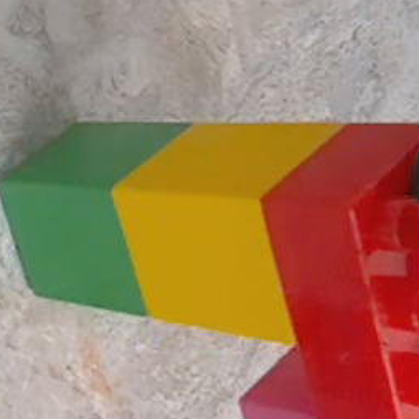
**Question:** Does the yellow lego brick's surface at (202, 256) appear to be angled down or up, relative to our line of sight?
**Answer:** down

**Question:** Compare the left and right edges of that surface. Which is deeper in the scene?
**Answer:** left

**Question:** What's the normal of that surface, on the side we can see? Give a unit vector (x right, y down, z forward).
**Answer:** [-0.54, 0.43, -0.72]

